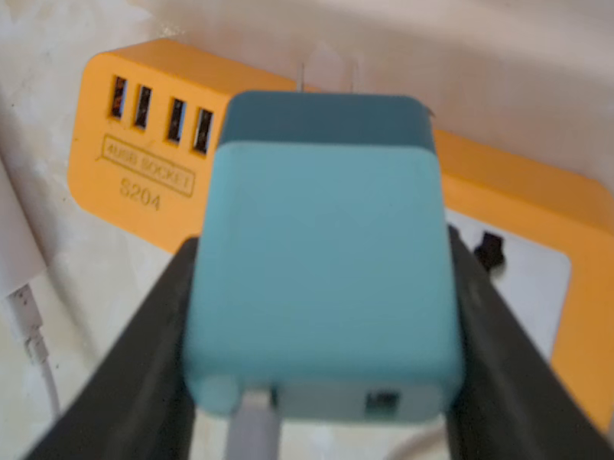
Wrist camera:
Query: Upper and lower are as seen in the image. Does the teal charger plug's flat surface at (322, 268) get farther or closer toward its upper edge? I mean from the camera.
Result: farther
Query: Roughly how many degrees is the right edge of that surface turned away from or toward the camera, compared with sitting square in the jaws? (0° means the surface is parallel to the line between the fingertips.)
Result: 3° away from the camera
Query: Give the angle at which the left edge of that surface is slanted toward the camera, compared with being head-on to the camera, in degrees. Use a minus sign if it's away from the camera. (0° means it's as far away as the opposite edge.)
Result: 3
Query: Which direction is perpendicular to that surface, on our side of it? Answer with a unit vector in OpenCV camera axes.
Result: [0.02, -0.33, -0.95]
